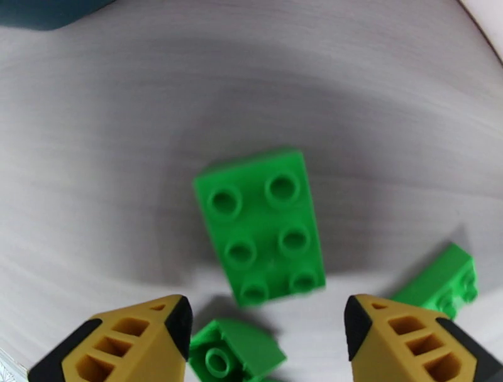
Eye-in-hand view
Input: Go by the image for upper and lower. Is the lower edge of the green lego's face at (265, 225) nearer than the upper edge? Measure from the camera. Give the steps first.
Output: Normal (right, down, forward): x=0.02, y=0.27, z=-0.96
Result: no
